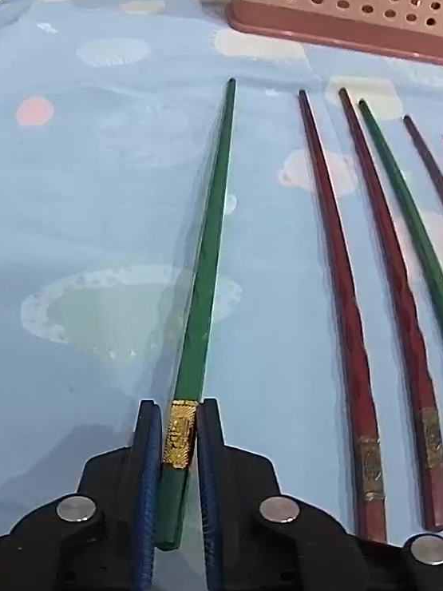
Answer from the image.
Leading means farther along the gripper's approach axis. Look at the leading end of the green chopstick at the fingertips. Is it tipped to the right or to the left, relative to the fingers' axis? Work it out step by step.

Ends: upper (232, 79); lower (161, 550)
Axis, lower to upper (right, down, forward): [0.09, -0.76, 0.65]
Fingers: [-0.09, -0.28, 0.95]
Result: right

